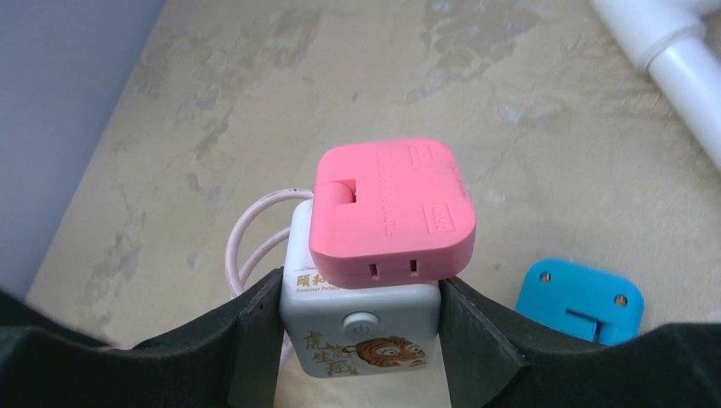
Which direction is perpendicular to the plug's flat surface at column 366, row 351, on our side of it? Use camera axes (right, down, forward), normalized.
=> [0.01, 0.61, -0.79]
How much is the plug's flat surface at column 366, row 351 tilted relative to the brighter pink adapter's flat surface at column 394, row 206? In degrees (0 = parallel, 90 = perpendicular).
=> 82°
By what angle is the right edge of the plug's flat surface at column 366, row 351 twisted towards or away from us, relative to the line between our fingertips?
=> 1° away from us
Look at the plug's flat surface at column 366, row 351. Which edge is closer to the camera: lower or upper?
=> the upper edge
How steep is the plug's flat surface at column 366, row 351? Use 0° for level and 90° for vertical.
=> 64°
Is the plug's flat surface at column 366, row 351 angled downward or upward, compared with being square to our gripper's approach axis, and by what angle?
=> 8° upward
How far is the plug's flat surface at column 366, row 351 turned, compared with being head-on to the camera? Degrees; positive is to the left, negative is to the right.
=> -3
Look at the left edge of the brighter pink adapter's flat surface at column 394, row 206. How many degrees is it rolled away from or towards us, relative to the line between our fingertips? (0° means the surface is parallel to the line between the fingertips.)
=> 7° away from us
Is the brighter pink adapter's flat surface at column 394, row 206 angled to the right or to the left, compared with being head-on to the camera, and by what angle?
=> 6° to the left
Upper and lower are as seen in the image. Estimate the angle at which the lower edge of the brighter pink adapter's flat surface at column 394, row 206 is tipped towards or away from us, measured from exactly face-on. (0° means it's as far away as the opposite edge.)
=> 43° towards us
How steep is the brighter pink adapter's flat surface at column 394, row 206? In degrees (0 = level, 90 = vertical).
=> 30°
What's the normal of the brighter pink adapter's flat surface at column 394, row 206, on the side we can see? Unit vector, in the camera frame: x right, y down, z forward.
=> [-0.14, -0.69, -0.71]
